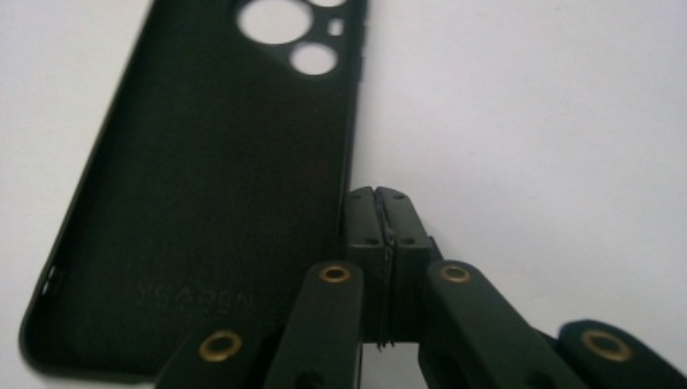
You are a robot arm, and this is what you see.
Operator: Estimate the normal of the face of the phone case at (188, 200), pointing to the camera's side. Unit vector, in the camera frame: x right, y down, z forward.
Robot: x=0.10, y=-0.35, z=-0.93
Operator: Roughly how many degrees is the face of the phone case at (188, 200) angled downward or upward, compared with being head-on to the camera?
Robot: 20° up
